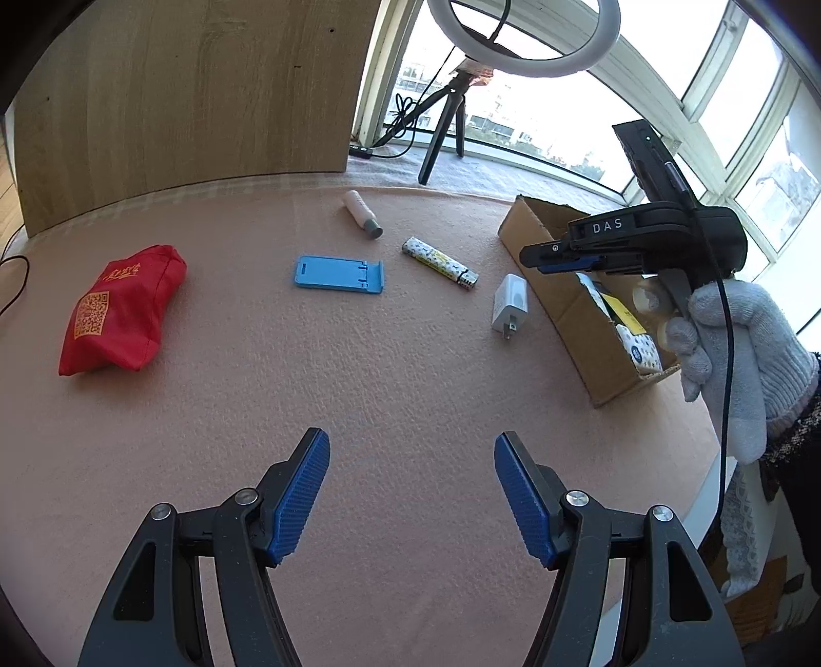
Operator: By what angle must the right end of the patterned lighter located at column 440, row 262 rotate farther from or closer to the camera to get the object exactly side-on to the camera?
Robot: Turn it 8 deg farther from the camera.
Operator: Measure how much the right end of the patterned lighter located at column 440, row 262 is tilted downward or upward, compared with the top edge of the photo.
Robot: 31 deg down.
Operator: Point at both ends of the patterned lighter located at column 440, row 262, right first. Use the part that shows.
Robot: column 475, row 283 and column 404, row 241
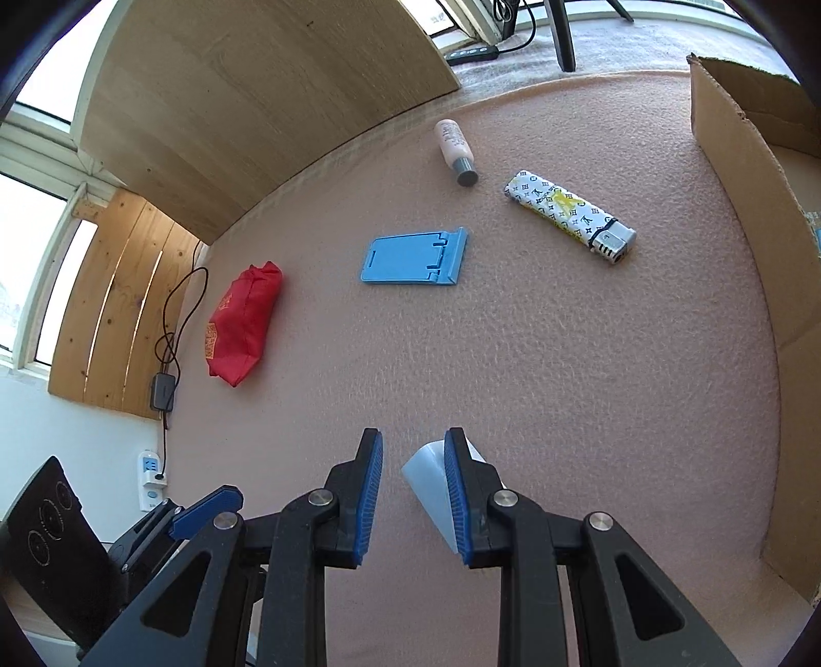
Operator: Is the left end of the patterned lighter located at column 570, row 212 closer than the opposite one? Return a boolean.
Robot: False
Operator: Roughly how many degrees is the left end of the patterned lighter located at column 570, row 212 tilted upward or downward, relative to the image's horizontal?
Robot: 32 deg up.
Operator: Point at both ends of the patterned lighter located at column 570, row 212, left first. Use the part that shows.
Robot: column 509, row 177 and column 628, row 252
